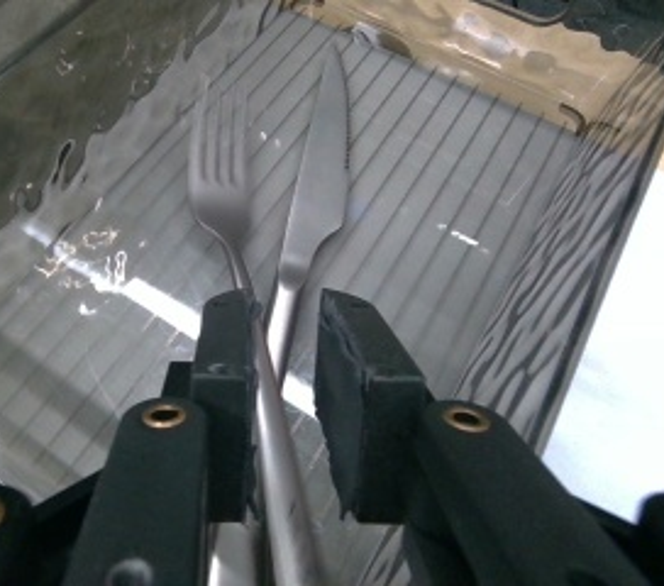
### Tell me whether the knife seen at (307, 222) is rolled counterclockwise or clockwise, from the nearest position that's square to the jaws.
CW.

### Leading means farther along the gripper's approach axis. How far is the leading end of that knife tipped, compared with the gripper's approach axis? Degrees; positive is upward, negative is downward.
47

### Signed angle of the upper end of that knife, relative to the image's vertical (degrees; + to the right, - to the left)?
14

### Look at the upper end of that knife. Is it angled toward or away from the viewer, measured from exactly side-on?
Away.

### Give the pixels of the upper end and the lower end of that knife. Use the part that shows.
(352, 48) and (266, 381)

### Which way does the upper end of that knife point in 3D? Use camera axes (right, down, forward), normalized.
x=0.19, y=-0.87, z=0.46

